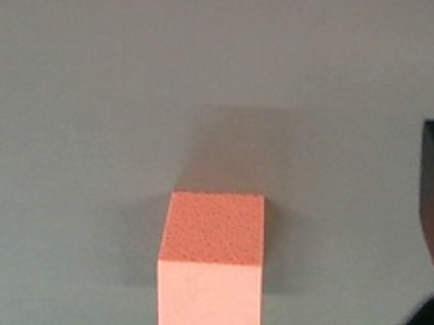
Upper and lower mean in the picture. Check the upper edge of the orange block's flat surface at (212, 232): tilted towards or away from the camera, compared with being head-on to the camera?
away
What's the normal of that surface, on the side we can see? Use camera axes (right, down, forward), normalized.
[0.02, -0.77, -0.63]
